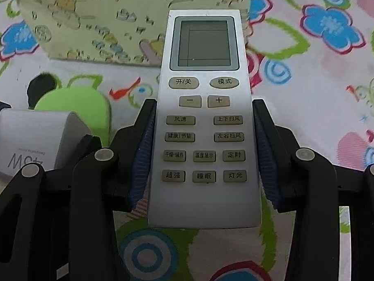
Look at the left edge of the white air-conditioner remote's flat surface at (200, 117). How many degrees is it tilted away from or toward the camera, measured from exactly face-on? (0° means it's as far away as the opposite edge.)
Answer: 4° away from the camera
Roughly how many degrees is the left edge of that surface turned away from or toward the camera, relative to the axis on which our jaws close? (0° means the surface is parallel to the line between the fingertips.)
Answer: 3° away from the camera
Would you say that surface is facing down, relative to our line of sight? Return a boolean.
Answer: false
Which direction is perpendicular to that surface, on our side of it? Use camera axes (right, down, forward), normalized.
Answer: [-0.10, -0.34, -0.93]
